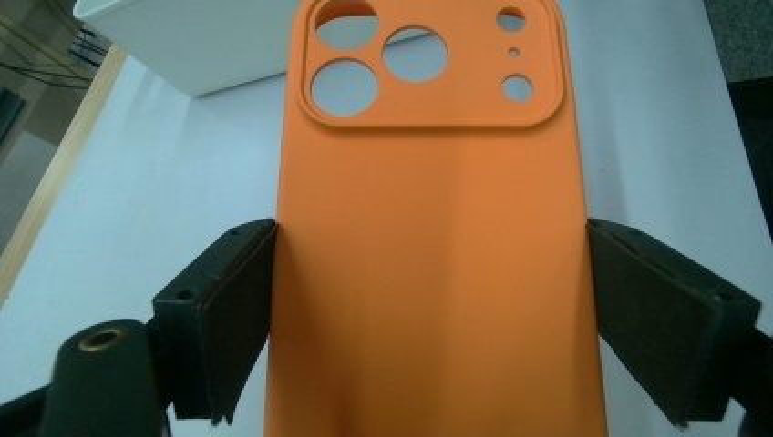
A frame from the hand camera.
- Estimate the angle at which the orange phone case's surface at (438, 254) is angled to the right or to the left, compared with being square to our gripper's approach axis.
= Left by 2°
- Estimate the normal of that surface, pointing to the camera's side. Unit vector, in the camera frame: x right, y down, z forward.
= (-0.04, -0.21, -0.98)
